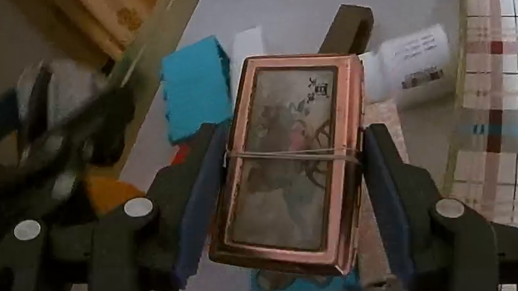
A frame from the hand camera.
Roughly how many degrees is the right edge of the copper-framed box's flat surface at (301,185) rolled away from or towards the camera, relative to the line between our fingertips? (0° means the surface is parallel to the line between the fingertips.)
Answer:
towards by 8°
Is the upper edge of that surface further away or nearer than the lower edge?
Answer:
further away
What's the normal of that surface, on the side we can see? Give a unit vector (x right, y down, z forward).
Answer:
[-0.21, -0.37, -0.90]
